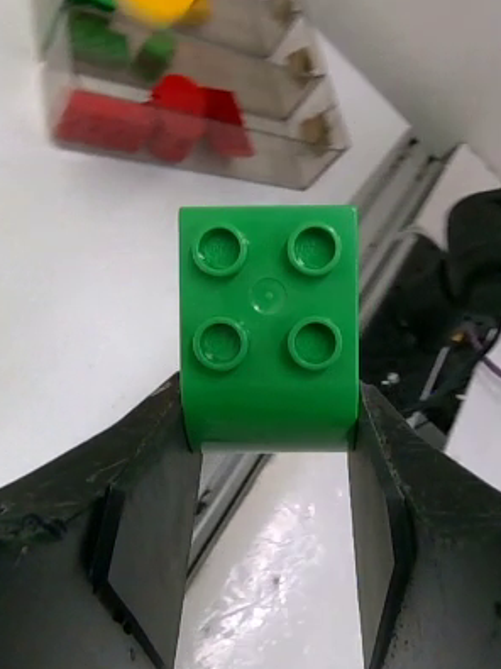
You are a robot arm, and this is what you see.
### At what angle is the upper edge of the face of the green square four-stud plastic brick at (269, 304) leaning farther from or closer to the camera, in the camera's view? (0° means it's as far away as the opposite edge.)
closer to the camera by 4 degrees

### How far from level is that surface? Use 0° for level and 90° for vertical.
51 degrees

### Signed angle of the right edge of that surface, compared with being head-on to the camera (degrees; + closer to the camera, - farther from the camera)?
7

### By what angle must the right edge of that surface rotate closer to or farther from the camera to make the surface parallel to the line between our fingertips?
turn it farther from the camera by 4 degrees

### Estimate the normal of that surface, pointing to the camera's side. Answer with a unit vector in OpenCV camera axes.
[-0.14, 0.12, -0.98]

